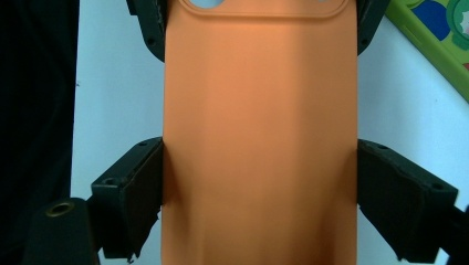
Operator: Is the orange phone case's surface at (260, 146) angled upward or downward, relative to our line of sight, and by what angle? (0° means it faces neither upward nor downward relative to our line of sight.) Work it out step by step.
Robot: Normal (right, down, forward): x=0.03, y=0.00, z=-1.00
Result: 3 deg down.
